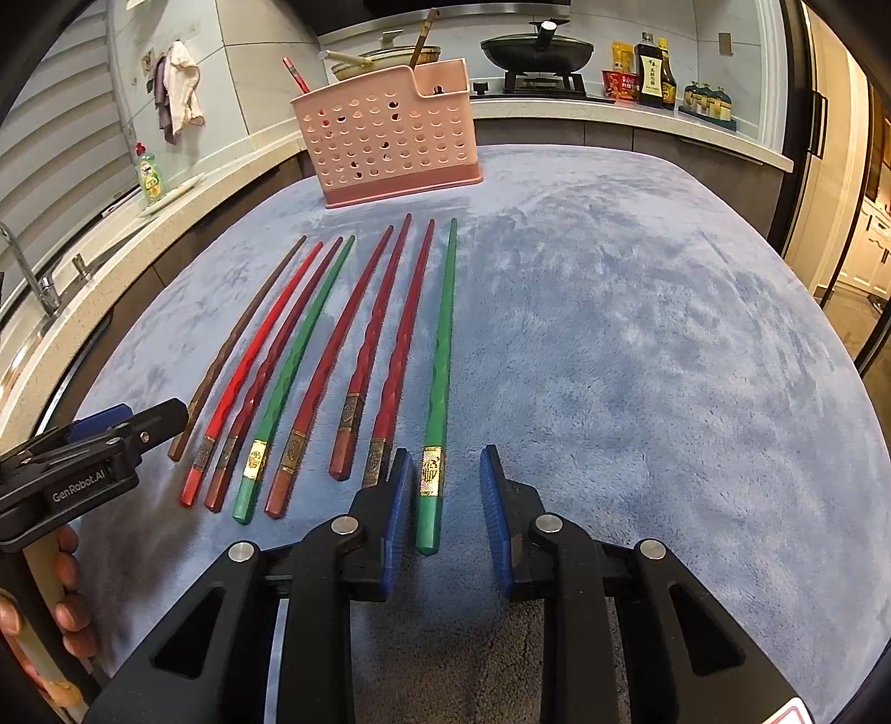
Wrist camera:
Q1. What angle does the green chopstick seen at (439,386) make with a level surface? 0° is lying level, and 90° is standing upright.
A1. 1°

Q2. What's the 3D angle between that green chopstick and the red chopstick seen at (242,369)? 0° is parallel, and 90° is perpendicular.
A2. 2°

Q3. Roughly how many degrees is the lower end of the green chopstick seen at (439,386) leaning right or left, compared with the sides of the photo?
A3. Left by 5°

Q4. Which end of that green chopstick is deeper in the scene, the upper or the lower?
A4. Upper

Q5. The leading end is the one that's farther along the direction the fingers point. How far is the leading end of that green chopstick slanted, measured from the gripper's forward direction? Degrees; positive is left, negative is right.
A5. -3

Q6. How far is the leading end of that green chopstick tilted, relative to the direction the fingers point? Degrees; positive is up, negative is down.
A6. 33

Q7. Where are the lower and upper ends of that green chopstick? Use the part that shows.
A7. (426,554) and (454,218)

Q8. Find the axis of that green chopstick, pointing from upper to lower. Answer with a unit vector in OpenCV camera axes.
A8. [-0.05, 0.72, -0.69]

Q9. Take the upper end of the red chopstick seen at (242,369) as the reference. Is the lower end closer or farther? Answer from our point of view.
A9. Closer

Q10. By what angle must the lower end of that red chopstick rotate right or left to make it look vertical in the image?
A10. Turn it right by 27°

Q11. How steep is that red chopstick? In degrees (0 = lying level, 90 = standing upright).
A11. 0°

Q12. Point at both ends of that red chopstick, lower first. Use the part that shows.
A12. (185,506) and (321,242)

